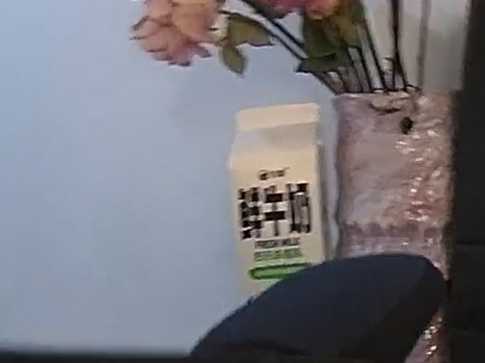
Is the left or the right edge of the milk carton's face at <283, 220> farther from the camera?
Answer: Left
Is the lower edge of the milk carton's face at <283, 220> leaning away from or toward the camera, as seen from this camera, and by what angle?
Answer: 7 degrees away
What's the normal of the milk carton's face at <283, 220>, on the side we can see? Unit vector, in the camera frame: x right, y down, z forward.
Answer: x=-0.23, y=0.06, z=-0.97
